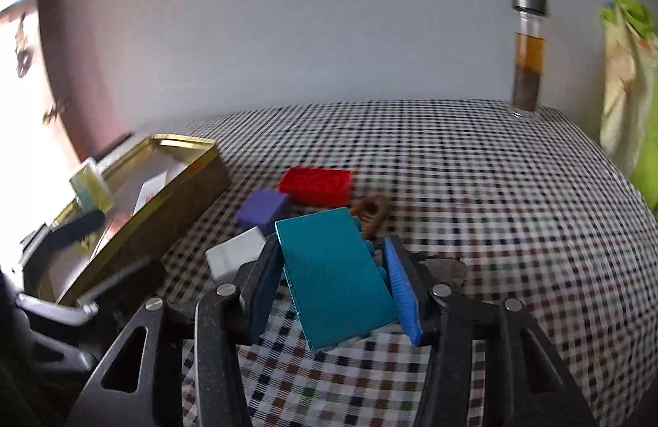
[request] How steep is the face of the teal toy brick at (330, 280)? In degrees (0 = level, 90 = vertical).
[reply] 15°
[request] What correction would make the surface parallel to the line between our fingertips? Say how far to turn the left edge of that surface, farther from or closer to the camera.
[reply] turn it 3° farther from the camera
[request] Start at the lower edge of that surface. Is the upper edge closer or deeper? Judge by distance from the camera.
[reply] deeper
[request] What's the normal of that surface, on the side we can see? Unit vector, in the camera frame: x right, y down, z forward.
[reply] x=0.04, y=-0.57, z=-0.82
